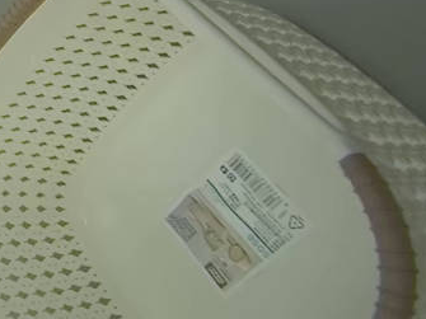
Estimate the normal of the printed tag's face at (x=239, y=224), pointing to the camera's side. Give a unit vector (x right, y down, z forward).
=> [-0.52, 0.14, -0.84]
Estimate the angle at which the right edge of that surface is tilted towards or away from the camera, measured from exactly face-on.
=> Towards by 31°
